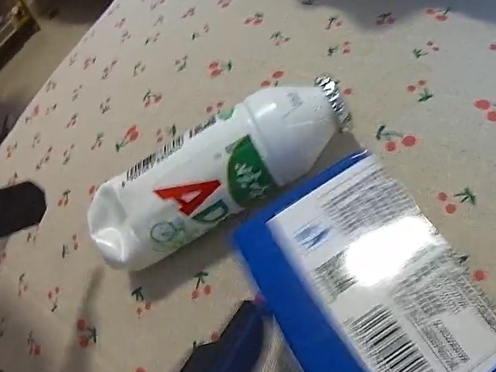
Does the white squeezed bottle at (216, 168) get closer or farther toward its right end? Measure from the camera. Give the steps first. Ends: right (343, 98); left (96, 247)
Axis, left to right (right, down, forward): [0.86, -0.49, -0.13]
Result: Closer.
